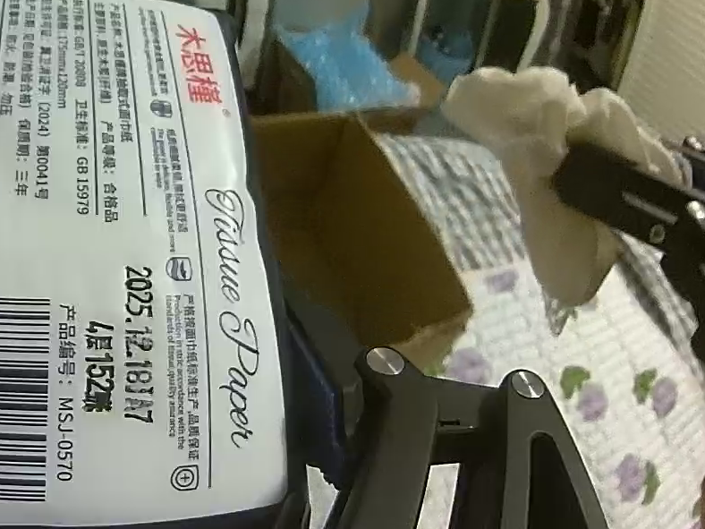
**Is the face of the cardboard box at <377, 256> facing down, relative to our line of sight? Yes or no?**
yes

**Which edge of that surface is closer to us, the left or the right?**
right

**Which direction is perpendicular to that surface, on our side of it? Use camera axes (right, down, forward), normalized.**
x=-0.85, y=0.09, z=-0.53

